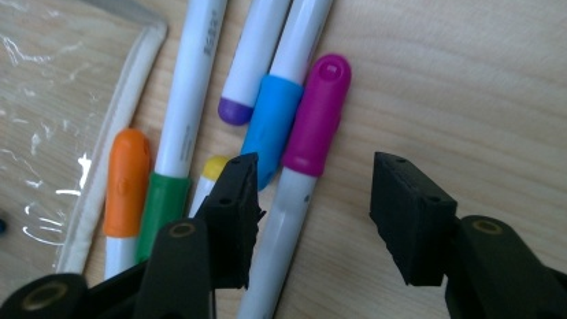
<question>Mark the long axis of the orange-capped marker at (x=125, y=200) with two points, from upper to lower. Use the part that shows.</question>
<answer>(x=132, y=128) and (x=118, y=277)</answer>
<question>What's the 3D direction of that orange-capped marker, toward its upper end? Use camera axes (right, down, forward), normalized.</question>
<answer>[0.11, -0.99, -0.04]</answer>
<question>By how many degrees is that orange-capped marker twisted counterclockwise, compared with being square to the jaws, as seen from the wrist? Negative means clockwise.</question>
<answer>-6</answer>
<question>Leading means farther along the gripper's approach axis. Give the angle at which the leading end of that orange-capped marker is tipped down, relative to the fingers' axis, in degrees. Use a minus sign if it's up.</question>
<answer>-74</answer>
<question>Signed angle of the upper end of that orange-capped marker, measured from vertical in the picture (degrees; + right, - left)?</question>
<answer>5</answer>
